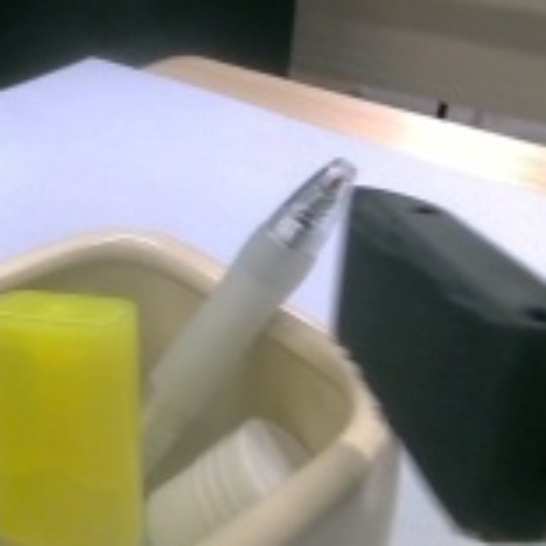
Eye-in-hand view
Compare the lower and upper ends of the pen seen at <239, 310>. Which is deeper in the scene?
Lower
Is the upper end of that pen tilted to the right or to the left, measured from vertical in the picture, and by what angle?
37° right
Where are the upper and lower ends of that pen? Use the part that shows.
<348, 163> and <129, 455>
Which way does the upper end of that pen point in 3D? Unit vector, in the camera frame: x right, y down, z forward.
(0.56, -0.76, -0.32)
